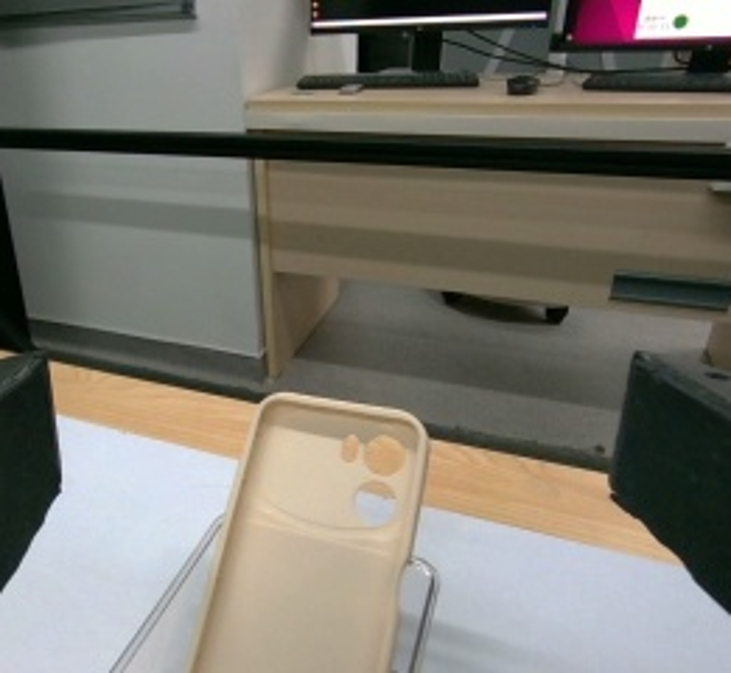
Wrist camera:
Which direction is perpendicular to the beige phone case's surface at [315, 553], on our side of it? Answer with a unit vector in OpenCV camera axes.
(-0.10, -0.44, -0.89)
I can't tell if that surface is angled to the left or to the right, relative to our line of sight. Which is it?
to the left
